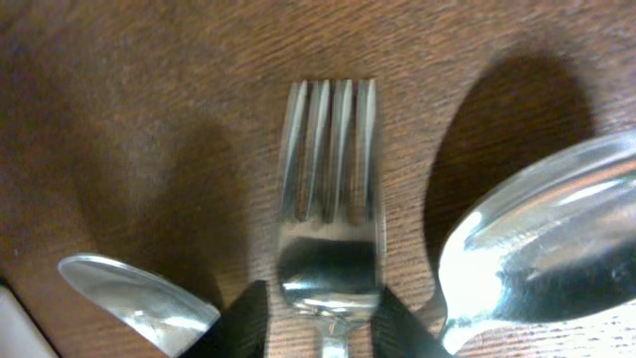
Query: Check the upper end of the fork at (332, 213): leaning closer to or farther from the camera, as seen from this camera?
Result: closer
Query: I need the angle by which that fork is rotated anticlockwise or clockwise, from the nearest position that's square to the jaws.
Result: 3 degrees anticlockwise
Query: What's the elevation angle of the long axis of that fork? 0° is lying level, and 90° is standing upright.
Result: 10 degrees
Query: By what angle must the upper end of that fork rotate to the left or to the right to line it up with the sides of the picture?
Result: turn it 2 degrees right
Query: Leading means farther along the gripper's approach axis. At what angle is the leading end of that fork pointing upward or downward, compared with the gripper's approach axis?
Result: 73 degrees up
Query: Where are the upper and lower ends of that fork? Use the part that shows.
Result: (326, 80) and (338, 357)
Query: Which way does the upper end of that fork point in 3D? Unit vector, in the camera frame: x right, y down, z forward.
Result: (-0.05, -0.99, -0.14)
